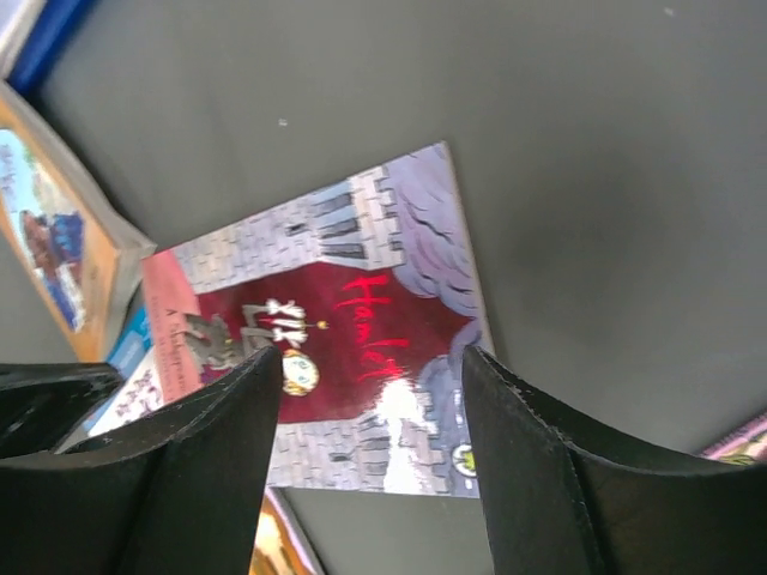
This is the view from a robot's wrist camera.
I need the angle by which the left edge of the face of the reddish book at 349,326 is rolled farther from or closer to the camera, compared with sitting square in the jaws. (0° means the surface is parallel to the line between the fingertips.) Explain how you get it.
Normal (right, down, forward): (-0.51, 0.09, -0.85)
Line between the fingertips: (1.00, 0.01, 0.01)
Result: farther by 31°

